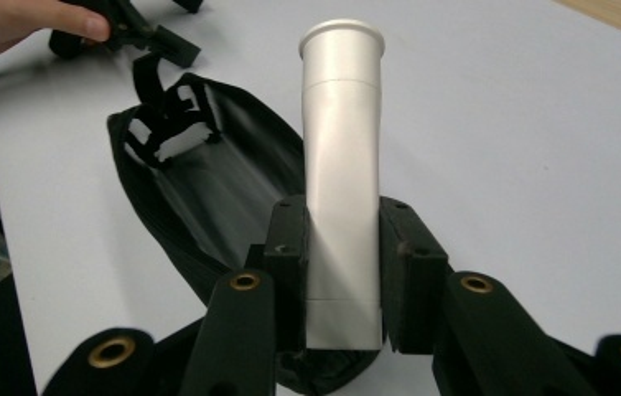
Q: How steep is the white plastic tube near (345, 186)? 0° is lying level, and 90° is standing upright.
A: 21 degrees
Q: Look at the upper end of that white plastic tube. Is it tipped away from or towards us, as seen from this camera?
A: Away
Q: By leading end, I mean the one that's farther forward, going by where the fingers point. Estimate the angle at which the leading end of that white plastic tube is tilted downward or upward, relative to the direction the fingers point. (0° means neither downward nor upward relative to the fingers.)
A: Up by 60 degrees
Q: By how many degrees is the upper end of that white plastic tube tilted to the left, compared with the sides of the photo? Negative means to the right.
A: 1
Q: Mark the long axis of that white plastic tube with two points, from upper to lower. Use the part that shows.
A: (343, 19) and (347, 349)
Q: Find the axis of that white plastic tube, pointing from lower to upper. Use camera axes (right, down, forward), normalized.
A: x=0.01, y=-0.98, z=0.21
